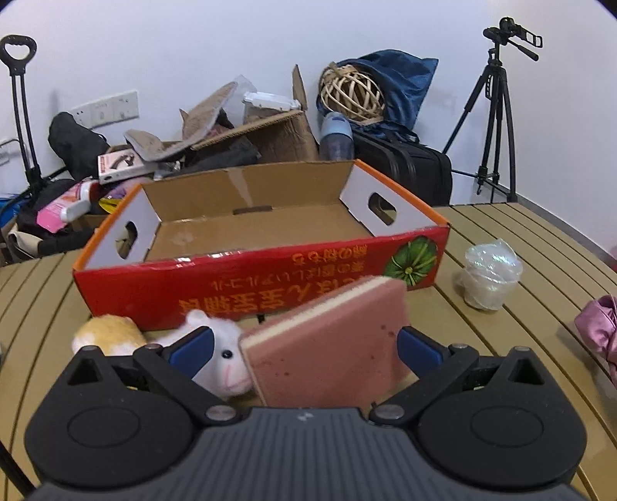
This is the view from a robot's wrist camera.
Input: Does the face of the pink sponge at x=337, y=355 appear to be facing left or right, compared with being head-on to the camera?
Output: Right.
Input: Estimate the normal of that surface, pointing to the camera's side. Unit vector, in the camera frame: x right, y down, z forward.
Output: x=0.47, y=-0.02, z=-0.88
